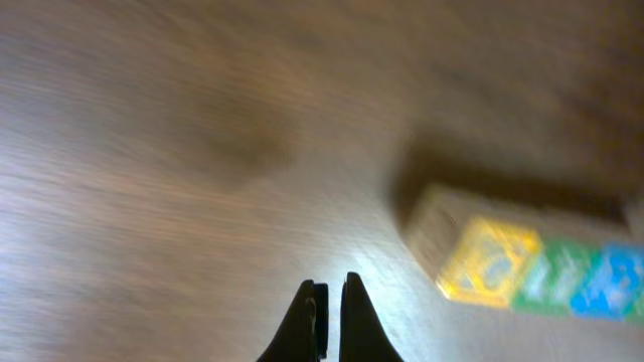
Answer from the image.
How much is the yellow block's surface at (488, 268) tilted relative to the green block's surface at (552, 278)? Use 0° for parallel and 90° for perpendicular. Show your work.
Normal (right, down, forward): [0.18, 0.36, -0.92]
Other normal: [0.16, 0.37, -0.91]
Result: 2°

